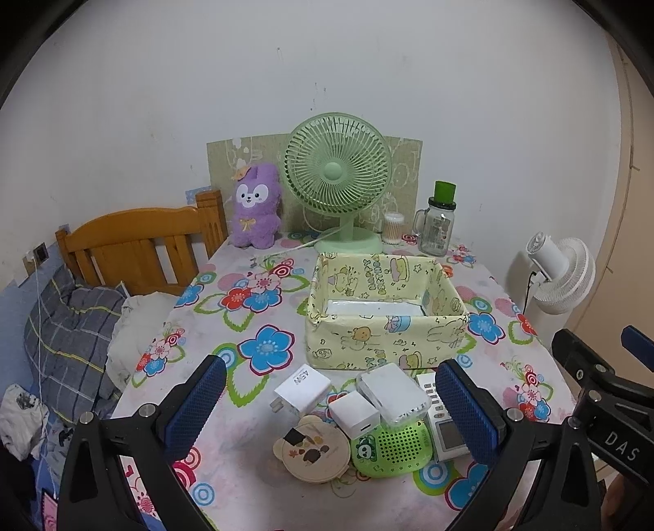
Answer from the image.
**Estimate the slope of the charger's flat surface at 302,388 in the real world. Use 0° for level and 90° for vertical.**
3°

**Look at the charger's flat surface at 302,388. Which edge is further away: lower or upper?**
The upper edge

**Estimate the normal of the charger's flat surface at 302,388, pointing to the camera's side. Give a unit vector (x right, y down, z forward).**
(0.04, -0.86, -0.52)

